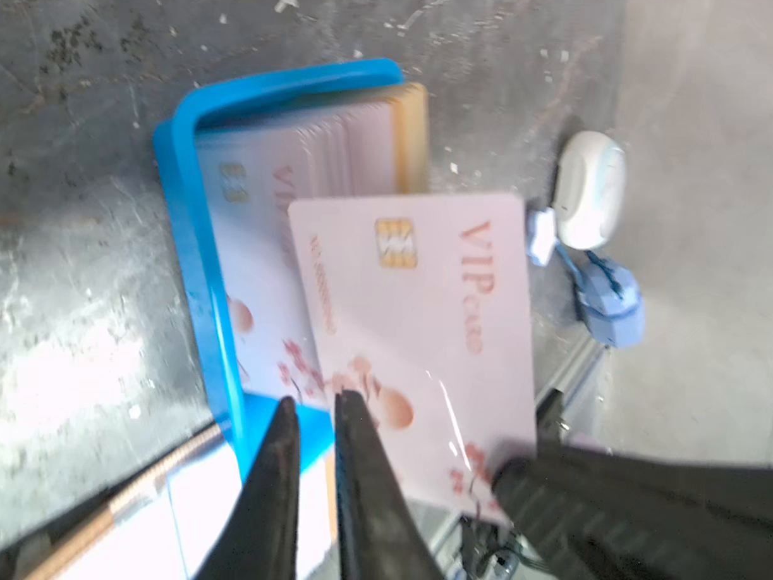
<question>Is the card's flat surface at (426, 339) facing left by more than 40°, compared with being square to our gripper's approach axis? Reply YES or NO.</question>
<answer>NO</answer>
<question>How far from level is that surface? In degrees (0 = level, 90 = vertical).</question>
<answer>68°</answer>
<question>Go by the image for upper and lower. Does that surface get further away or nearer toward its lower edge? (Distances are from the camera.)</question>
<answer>further away</answer>
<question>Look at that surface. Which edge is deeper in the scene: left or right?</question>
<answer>the left edge</answer>
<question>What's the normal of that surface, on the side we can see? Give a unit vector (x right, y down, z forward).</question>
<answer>x=-0.29, y=0.49, z=-0.82</answer>
